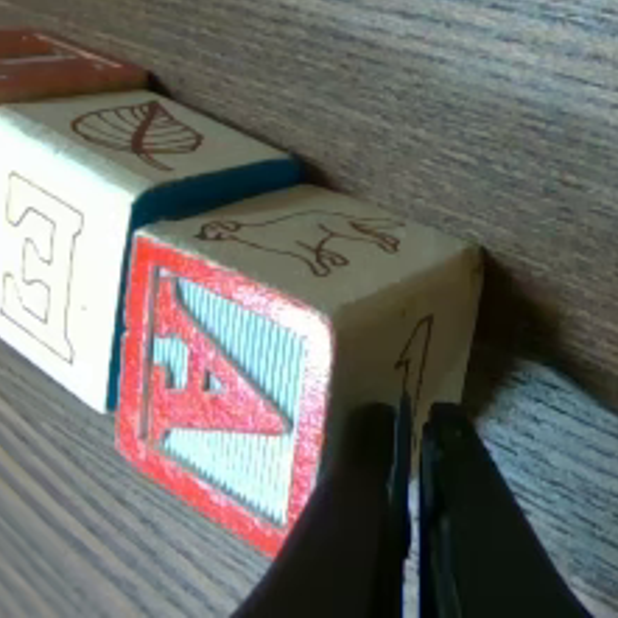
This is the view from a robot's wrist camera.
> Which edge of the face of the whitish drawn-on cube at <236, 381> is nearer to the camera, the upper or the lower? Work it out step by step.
Normal (right, down, forward): x=-0.65, y=0.23, z=-0.72
Result: Upper.
